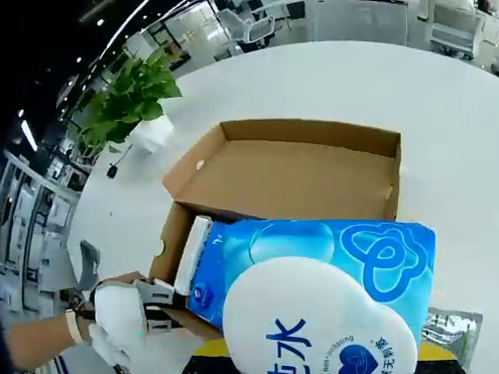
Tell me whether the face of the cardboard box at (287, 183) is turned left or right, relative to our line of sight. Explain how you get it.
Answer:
Normal (right, down, forward): (-0.32, -0.70, -0.64)
Result: Left.
